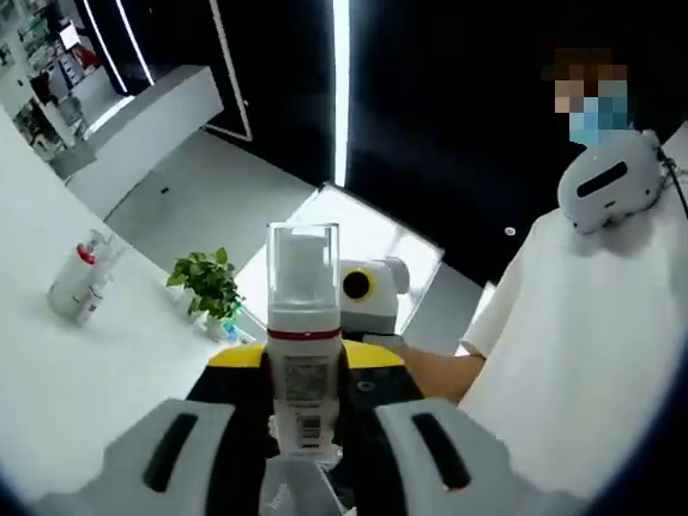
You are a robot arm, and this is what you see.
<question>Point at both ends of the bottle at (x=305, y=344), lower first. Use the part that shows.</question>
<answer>(x=305, y=460) and (x=305, y=223)</answer>
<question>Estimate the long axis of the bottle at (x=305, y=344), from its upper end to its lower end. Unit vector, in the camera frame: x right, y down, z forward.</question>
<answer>x=-0.01, y=1.00, z=0.09</answer>
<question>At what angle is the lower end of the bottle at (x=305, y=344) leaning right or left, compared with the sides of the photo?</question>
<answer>0°.</answer>
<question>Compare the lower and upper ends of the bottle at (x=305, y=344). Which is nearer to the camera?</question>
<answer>Upper.</answer>
